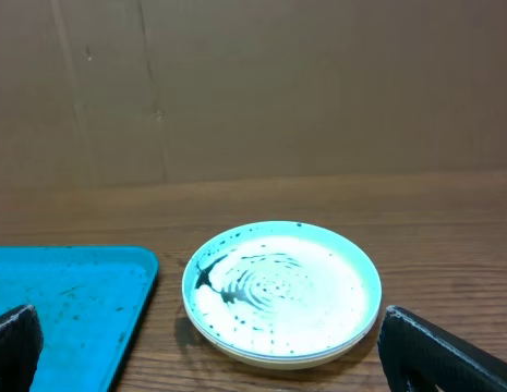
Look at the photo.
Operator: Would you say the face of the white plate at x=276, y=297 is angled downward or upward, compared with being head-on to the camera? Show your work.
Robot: Normal (right, down, forward): [-0.06, -0.86, -0.50]
Result: upward
